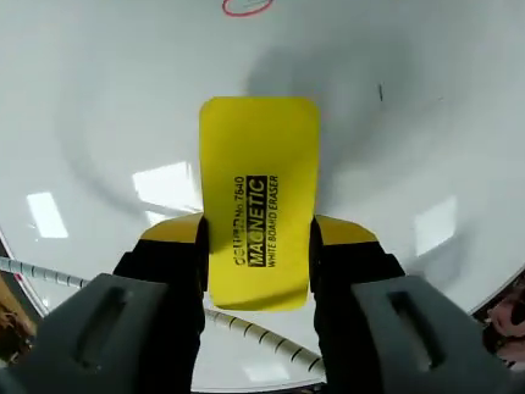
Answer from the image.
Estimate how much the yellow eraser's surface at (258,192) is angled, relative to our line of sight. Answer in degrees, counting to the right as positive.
0

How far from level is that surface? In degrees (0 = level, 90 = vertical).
5°

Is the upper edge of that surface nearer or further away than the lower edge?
nearer

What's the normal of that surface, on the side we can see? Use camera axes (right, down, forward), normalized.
x=0.02, y=0.30, z=-0.95

